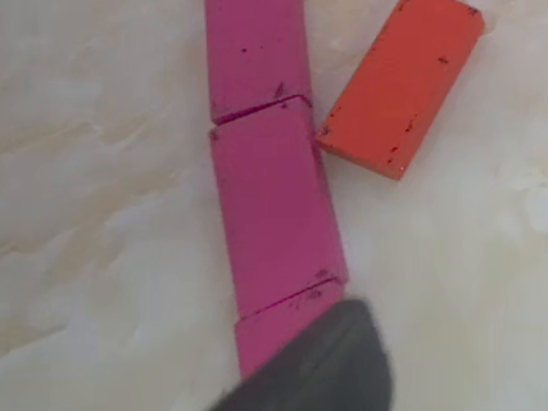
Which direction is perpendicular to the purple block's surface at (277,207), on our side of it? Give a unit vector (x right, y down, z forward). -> [-0.30, -0.27, -0.92]
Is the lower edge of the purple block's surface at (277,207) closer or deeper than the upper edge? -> Closer.
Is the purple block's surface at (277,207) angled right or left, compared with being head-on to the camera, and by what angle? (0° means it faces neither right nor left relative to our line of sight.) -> Left by 18 degrees.
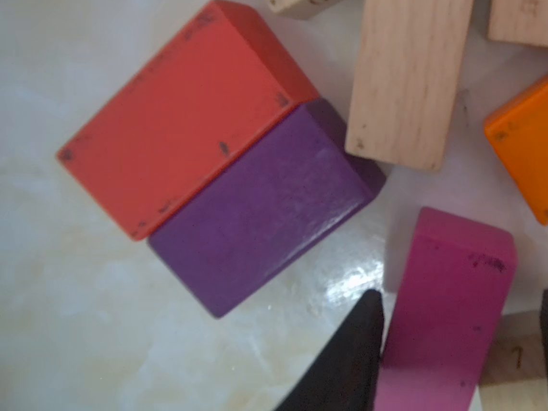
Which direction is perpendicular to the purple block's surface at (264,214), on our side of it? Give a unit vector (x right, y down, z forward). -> [-0.51, 0.37, -0.78]
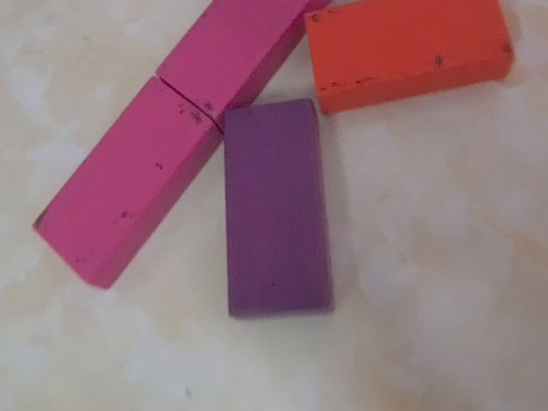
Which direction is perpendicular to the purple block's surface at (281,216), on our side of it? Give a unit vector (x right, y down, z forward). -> [-0.20, -0.27, -0.94]
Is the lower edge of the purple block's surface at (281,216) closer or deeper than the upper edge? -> Closer.
